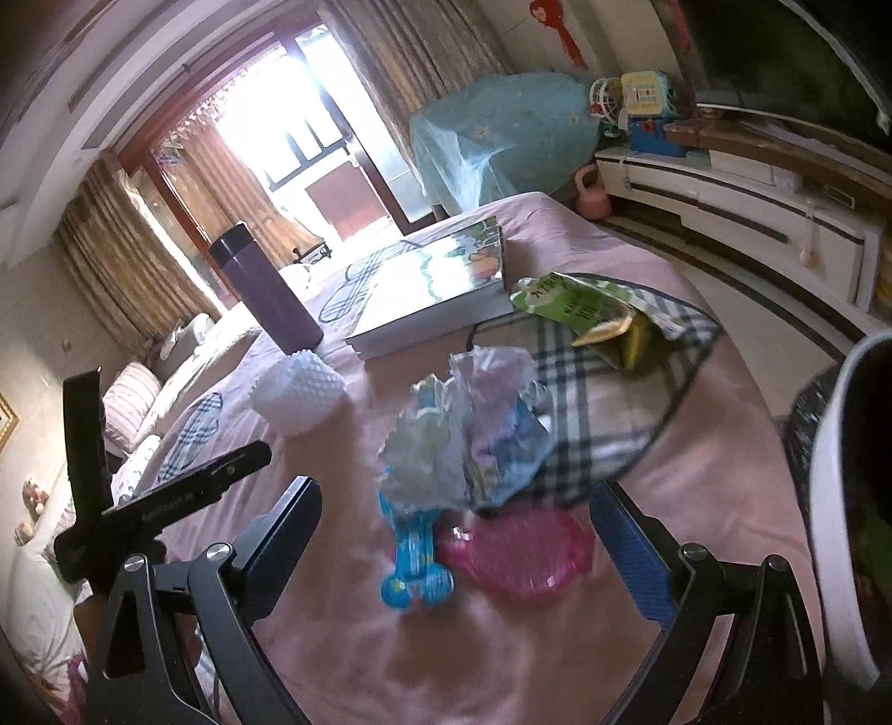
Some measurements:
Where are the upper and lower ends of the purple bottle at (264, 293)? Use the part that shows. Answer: (224, 233) and (308, 352)
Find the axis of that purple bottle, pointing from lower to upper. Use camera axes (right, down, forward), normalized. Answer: [-0.43, -0.74, -0.51]
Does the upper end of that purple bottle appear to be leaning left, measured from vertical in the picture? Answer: Yes
